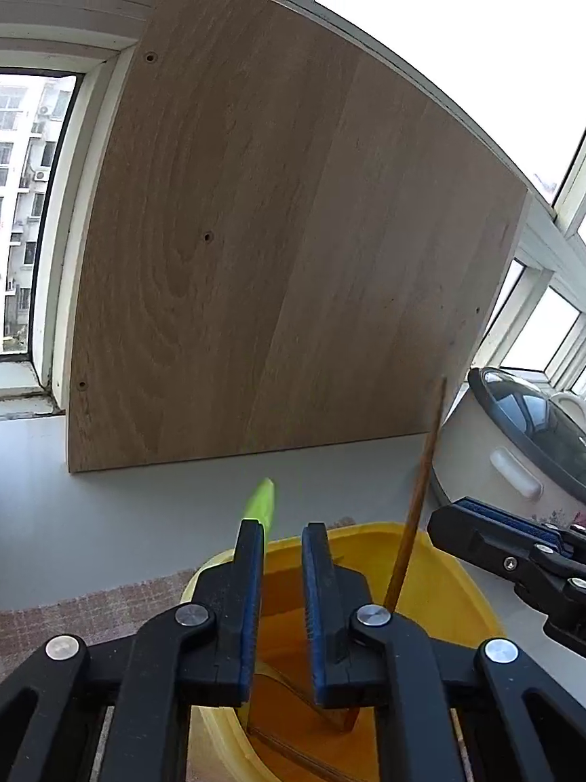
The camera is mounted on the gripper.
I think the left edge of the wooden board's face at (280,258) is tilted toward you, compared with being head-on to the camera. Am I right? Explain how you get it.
Normal (right, down, forward): (0.55, 0.47, -0.69)
Result: yes

